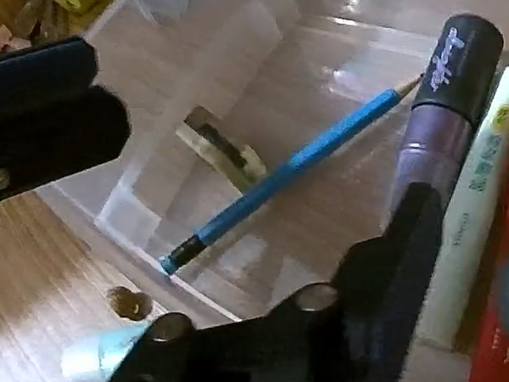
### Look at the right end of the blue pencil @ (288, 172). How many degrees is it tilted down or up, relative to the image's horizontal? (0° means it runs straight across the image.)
37° up.

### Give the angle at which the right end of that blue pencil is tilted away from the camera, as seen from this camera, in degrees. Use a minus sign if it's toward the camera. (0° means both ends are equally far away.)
-4

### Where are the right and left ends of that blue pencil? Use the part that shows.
(419, 77) and (162, 269)

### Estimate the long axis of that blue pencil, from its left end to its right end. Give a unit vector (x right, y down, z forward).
[0.80, -0.58, -0.13]

